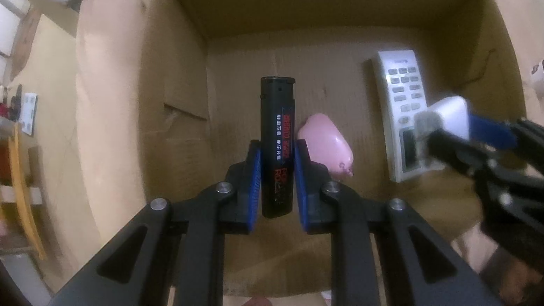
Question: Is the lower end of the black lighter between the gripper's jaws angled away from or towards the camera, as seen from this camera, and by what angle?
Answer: 16° away from the camera

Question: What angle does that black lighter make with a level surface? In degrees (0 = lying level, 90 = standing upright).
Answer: 14°

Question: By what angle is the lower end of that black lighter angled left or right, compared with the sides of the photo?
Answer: 1° right

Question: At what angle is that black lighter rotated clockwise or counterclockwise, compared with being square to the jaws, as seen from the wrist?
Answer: 2° counterclockwise

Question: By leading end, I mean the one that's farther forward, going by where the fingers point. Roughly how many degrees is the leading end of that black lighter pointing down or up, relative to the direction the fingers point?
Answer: 73° up

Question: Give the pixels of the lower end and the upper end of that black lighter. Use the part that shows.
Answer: (278, 218) and (275, 75)

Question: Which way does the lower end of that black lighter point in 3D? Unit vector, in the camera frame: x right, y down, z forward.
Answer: (0.03, 0.96, 0.26)

